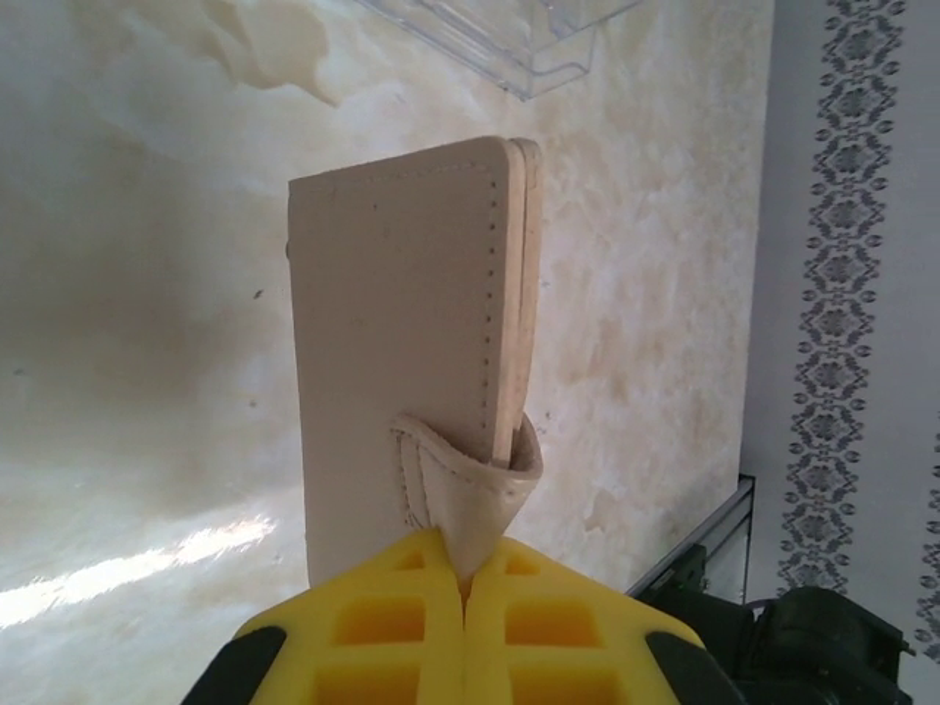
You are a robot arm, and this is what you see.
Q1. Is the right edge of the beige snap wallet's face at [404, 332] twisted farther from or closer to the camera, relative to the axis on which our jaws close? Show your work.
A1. Normal (right, down, forward): [-0.72, 0.15, -0.68]
Line between the fingertips: [1.00, 0.01, 0.01]
Result: closer to the camera

